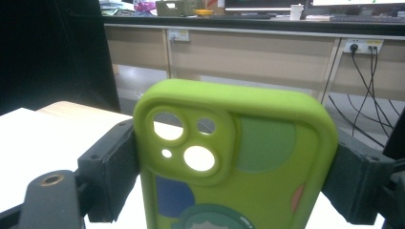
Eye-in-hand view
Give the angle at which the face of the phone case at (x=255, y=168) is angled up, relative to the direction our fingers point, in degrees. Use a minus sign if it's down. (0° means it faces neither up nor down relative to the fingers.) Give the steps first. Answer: Normal (right, down, forward): (-0.16, 0.35, -0.92)
Fingers: (-0.01, -0.29, 0.96)
Result: -4
